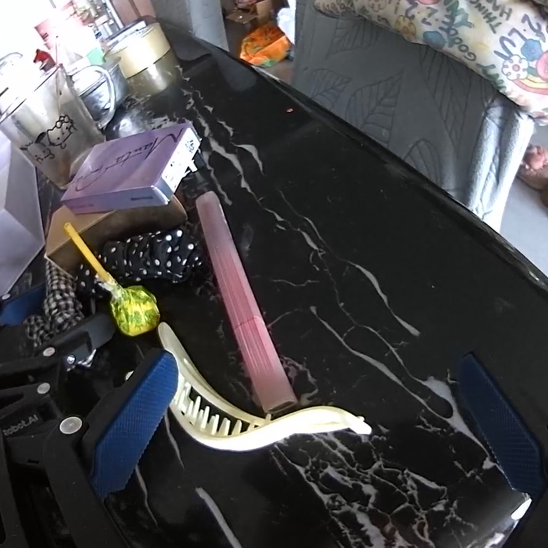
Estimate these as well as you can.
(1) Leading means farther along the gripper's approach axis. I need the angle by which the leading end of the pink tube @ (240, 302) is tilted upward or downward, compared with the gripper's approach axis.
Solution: 37 degrees upward
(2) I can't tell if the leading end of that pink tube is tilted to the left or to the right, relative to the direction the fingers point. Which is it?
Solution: to the left
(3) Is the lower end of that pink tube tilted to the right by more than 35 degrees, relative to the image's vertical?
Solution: no
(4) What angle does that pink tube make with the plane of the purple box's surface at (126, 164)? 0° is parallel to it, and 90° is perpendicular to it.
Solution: 2 degrees
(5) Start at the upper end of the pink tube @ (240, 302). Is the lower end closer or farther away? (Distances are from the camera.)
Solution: closer
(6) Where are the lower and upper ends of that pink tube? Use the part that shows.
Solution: (280, 408) and (205, 192)
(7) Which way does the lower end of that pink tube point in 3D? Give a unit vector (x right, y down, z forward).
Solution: [0.33, 0.76, -0.57]
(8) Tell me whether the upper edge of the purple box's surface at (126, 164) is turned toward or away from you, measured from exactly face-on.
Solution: away from me
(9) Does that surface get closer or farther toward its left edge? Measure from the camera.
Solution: farther
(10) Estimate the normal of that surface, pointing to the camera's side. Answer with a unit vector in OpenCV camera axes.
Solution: [-0.31, -0.45, -0.84]
